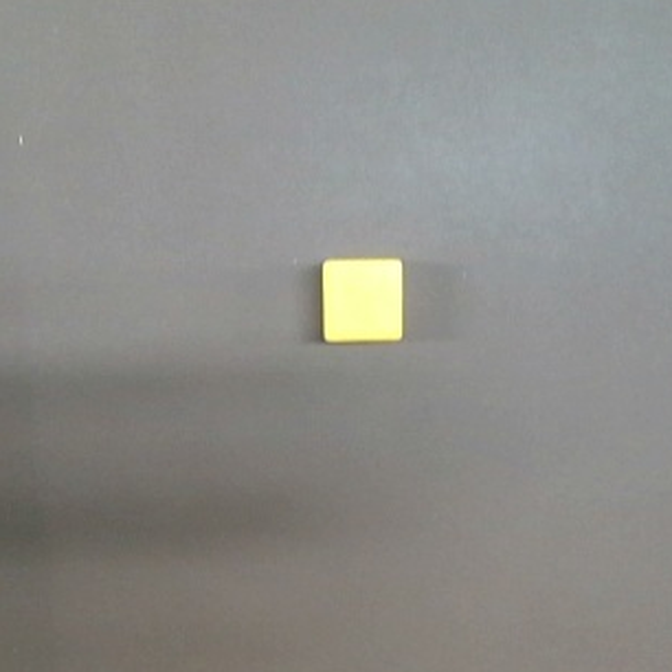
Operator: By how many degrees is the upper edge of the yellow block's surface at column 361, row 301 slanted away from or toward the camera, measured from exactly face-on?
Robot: 2° toward
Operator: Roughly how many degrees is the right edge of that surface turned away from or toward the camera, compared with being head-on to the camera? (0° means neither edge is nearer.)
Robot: 1° toward
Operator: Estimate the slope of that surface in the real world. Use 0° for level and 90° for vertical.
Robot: 2°
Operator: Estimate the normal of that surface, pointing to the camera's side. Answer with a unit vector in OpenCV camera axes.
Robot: (-0.04, 0.07, -1.00)
